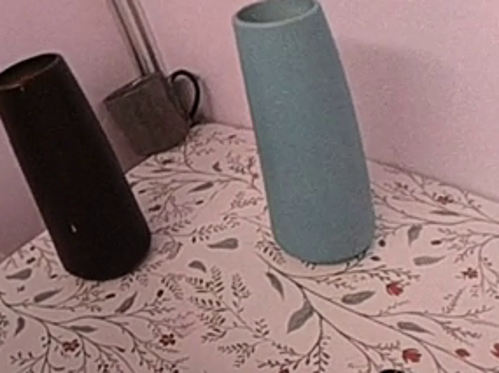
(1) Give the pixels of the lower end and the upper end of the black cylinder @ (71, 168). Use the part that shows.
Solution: (118, 277) and (19, 62)
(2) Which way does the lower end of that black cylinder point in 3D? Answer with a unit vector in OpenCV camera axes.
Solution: (0.19, 0.86, 0.48)
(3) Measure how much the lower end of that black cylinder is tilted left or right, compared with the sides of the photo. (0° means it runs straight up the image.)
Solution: Right by 25°
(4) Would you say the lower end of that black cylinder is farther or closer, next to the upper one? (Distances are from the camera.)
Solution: Farther
